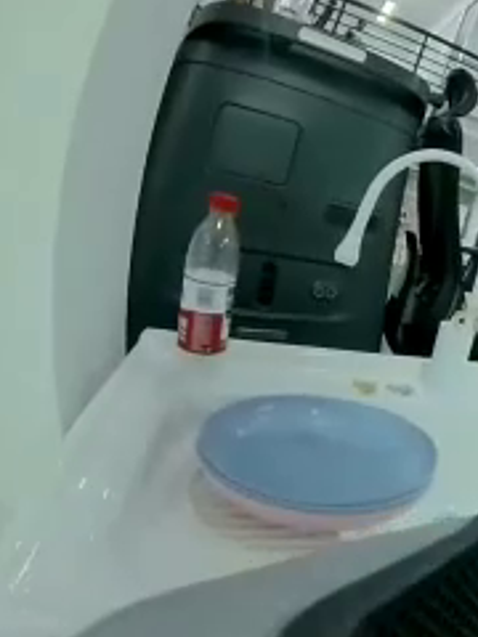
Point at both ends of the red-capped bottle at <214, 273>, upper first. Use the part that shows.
<225, 193> and <209, 354>

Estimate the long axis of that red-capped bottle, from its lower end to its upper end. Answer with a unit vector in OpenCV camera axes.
(0.07, -0.98, -0.17)

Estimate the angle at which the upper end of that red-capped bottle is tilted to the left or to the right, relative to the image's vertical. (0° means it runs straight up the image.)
Right by 6°

